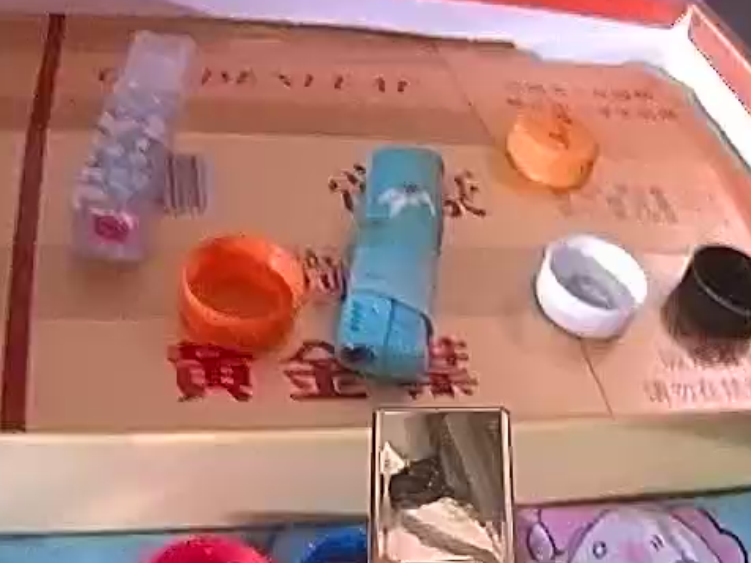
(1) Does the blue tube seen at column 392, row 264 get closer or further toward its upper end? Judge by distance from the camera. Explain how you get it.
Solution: Ends: upper column 408, row 145; lower column 377, row 383
Axis, lower to upper (right, down, forward): (0.10, -0.69, 0.72)
Result: Further
